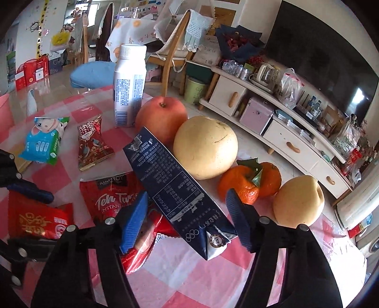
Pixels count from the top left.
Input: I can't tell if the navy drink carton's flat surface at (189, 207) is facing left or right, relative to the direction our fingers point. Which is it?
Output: left
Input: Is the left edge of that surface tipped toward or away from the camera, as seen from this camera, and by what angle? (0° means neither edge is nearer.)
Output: 13° away from the camera
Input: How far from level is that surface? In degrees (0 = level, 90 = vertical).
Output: 37°
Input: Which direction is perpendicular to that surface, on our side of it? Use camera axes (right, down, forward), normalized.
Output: [-0.23, -0.37, -0.90]
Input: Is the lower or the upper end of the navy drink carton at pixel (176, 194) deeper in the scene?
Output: the upper end
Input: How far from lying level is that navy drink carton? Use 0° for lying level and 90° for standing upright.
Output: 1°
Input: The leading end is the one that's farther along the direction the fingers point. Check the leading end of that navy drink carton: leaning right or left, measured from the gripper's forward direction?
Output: left
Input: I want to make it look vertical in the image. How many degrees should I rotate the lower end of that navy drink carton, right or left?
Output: turn it 39° left
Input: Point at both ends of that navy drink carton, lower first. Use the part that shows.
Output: (224, 250) and (132, 134)
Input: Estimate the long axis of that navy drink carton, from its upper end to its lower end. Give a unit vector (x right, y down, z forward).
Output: [0.63, 0.66, -0.41]
